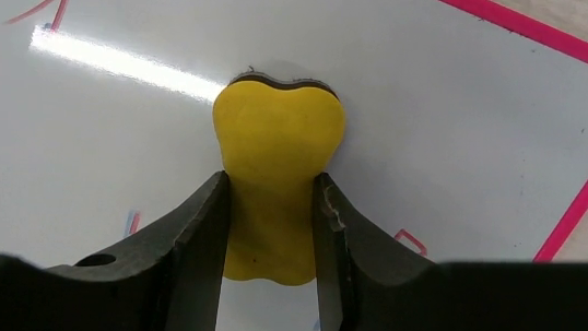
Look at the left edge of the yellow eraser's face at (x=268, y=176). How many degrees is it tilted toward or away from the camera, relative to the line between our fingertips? 1 degree toward the camera
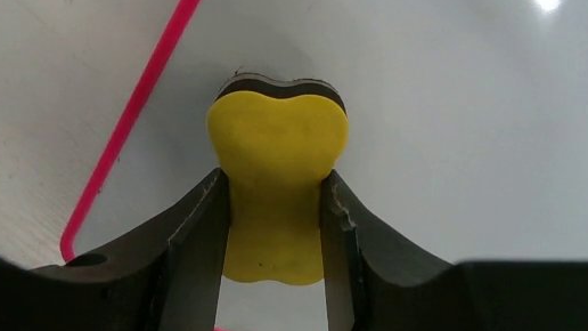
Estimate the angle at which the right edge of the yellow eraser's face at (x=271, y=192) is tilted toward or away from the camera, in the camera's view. 2 degrees toward the camera
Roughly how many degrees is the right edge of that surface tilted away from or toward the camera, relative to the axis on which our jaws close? 1 degree away from the camera
